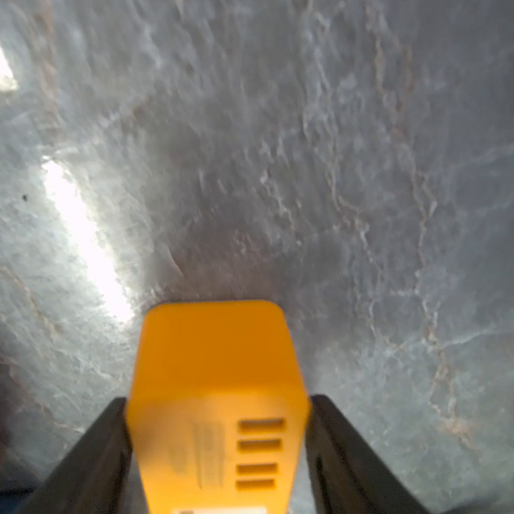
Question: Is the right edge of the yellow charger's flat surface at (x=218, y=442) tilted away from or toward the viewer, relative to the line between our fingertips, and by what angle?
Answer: away from the viewer by 2 degrees

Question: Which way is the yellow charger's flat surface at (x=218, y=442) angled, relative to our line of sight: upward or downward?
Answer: downward

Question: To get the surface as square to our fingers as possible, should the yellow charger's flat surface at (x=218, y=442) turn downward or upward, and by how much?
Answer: 0 degrees

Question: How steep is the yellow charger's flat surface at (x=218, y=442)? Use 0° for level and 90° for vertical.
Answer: 4 degrees

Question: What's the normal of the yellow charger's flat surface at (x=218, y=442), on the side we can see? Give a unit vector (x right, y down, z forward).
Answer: x=0.17, y=0.49, z=-0.86

